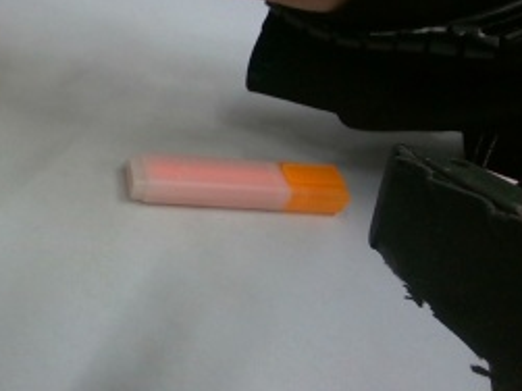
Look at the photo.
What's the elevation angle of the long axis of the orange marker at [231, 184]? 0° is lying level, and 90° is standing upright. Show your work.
Ends: right [348, 190]; left [127, 178]
Axis, left to right (right, down, forward): [0.88, 0.03, 0.47]
Up: [0.40, -0.66, -0.64]
Result: 2°.

